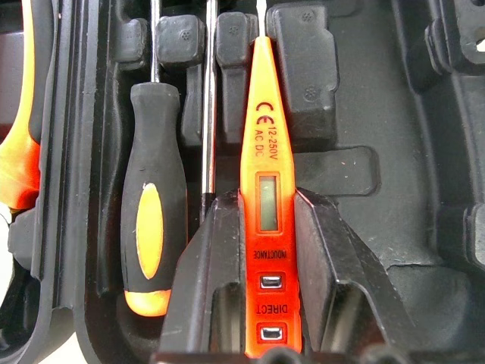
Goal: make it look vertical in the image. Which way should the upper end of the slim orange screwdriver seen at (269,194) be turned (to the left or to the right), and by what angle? turn it right by 2°
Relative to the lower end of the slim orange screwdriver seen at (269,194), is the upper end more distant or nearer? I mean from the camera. more distant
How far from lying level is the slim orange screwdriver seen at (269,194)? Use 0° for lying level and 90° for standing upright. 2°
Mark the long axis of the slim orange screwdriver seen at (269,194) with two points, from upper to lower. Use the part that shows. (262,36) and (275,357)
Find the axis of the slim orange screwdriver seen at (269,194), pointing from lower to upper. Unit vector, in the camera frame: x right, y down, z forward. [-0.03, -0.99, 0.15]
